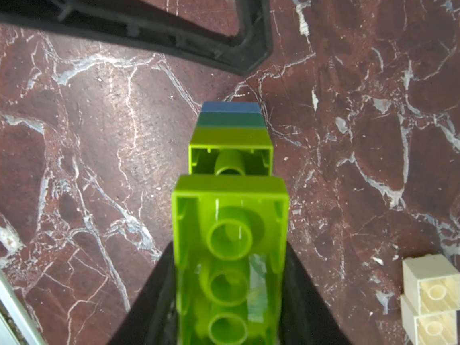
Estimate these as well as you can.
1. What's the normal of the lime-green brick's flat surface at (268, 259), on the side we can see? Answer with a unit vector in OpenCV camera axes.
x=-0.13, y=0.36, z=-0.93
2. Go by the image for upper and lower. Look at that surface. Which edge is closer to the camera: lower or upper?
the upper edge
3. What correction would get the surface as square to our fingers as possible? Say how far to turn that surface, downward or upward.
turn it downward by 19 degrees
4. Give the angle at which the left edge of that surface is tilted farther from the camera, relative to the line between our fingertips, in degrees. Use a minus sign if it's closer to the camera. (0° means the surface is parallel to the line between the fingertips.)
8
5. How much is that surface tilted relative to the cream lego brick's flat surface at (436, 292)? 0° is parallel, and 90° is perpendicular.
7 degrees
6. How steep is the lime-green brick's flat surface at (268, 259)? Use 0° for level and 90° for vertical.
9 degrees
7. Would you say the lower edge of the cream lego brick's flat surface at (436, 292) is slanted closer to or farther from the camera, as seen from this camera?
farther from the camera
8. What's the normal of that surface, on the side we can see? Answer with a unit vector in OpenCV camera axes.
x=-0.03, y=0.43, z=-0.90
